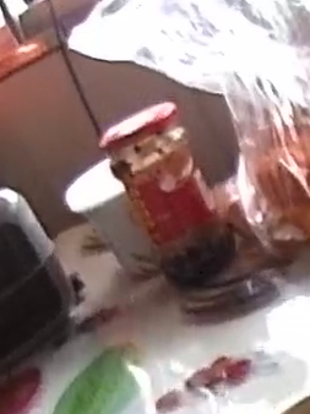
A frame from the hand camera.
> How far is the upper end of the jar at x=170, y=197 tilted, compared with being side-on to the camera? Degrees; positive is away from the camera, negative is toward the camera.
-17
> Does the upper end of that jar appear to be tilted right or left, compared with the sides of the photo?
left
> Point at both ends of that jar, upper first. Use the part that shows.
x=132, y=113 and x=209, y=279
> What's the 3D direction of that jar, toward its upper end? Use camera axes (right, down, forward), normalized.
x=-0.44, y=-0.85, z=-0.30
